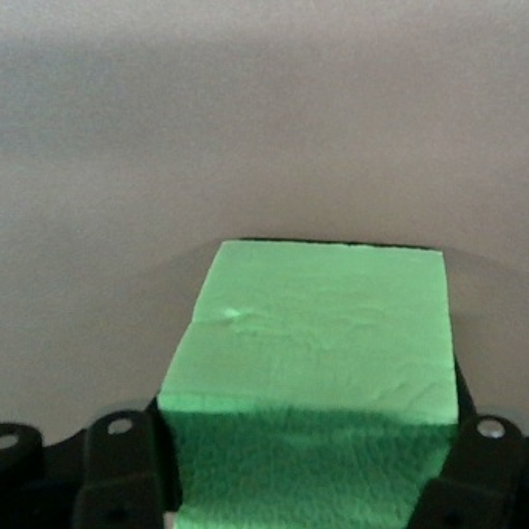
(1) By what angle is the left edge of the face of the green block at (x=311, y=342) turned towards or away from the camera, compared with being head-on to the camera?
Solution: Away by 2°
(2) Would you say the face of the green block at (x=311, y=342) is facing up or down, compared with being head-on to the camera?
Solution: Up
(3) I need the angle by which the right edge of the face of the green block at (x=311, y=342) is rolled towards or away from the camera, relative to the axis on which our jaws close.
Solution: Away by 3°
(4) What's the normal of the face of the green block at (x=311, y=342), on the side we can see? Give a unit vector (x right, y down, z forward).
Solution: [-0.06, -0.79, -0.60]
